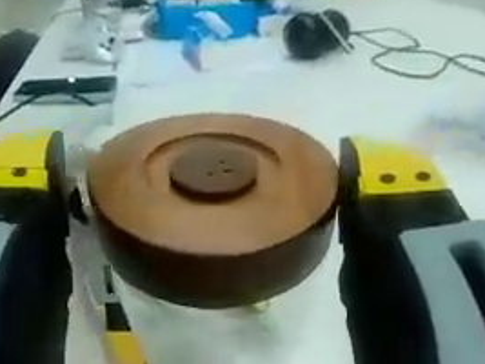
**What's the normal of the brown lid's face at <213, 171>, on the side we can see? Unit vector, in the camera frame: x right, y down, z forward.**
(0.06, -0.73, -0.68)

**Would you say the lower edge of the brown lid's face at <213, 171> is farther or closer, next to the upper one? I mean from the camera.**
Closer.

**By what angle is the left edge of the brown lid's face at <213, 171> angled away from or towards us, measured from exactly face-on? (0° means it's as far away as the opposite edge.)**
Towards us by 2°.

